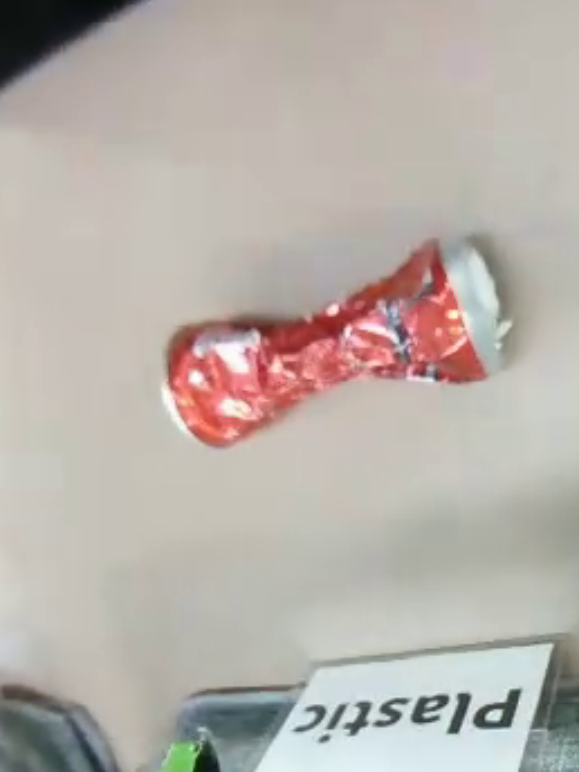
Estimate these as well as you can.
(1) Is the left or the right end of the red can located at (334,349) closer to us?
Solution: right
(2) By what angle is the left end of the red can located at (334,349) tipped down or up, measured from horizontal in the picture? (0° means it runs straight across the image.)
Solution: down by 16 degrees
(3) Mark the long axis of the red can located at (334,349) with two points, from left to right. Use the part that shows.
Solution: (164,400) and (505,304)
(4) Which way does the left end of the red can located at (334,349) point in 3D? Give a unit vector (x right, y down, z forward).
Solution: [-0.82, 0.22, 0.53]
